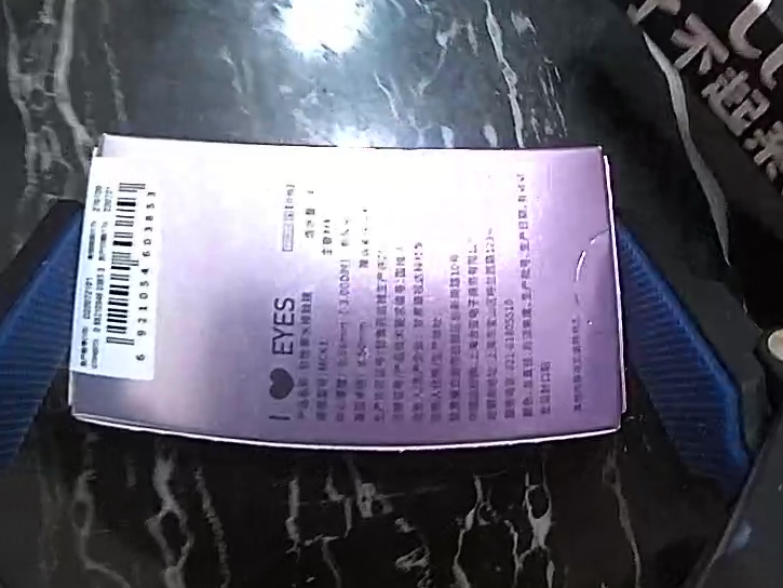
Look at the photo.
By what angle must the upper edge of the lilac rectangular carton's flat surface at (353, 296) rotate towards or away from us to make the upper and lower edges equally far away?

Turn it towards us by 4°.

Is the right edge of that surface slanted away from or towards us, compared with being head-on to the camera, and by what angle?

Away by 3°.

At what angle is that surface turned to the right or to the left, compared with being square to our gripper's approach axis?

Right by 1°.

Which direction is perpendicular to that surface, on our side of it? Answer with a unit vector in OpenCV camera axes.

[0.10, -0.07, -0.99]

